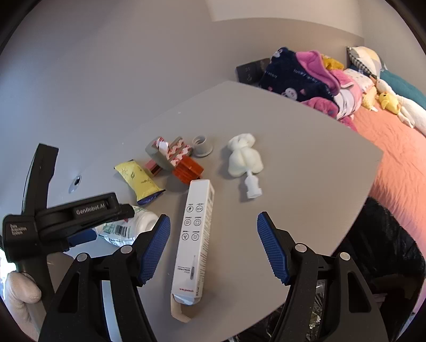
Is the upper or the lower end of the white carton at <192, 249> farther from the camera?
Upper
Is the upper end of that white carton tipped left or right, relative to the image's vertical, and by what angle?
Right by 9°
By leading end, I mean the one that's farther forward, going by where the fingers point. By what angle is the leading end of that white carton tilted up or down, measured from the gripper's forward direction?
Up by 37°
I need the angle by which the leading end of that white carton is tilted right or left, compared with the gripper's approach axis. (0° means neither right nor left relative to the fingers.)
Right by 7°
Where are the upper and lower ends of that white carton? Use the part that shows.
<204, 179> and <182, 317>
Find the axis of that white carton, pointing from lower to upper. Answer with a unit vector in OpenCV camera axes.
[0.11, -0.76, 0.64]
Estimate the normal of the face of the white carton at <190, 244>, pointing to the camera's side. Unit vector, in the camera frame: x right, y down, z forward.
[-0.27, -0.63, -0.73]
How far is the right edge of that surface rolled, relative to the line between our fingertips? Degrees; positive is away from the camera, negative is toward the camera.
-16
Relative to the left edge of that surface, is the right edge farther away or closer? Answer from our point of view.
Closer
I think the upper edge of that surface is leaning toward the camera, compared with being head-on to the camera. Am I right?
No
